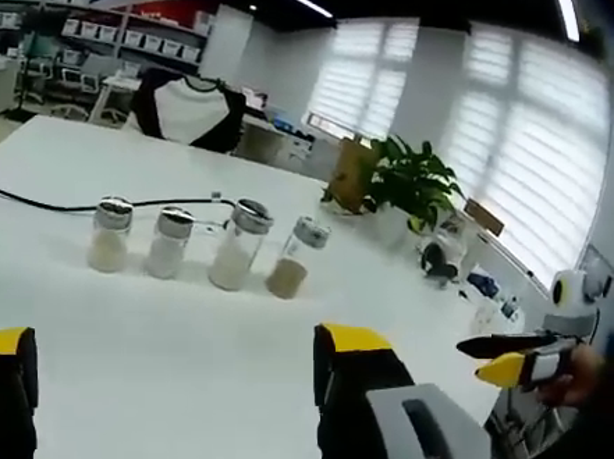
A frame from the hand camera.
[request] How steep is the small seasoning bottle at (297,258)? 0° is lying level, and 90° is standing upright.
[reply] 88 degrees
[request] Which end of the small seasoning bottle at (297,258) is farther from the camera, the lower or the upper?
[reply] lower
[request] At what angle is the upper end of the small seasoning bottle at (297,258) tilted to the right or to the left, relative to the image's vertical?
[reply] right by 27 degrees
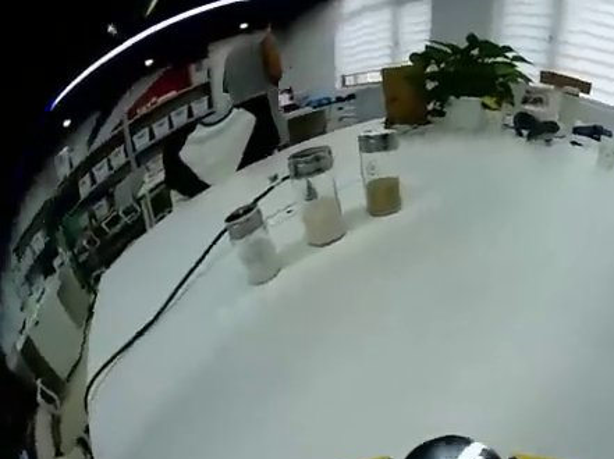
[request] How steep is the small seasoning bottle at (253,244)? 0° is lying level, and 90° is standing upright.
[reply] 87 degrees
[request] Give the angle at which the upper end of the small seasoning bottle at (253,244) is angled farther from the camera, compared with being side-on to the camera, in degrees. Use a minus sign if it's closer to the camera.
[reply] -22
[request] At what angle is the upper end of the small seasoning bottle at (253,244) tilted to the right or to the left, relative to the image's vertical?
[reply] left by 24 degrees
